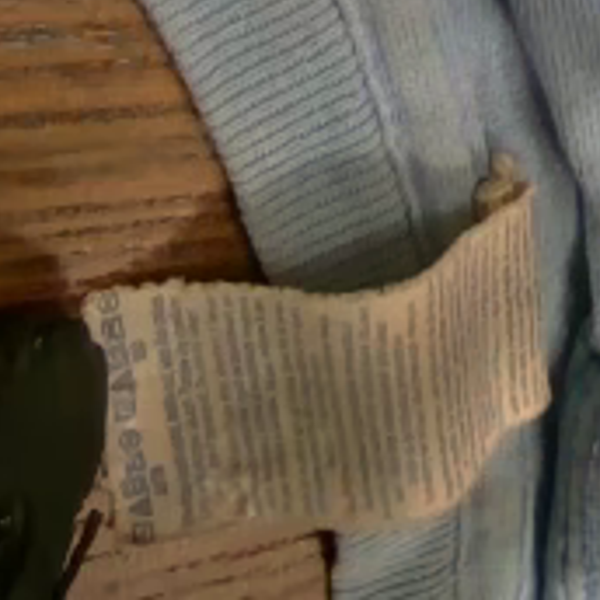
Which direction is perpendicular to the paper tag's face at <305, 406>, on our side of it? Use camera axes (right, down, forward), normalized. x=0.29, y=0.48, z=-0.83
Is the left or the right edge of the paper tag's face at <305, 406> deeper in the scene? the right edge
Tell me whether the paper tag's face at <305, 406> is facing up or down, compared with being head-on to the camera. down
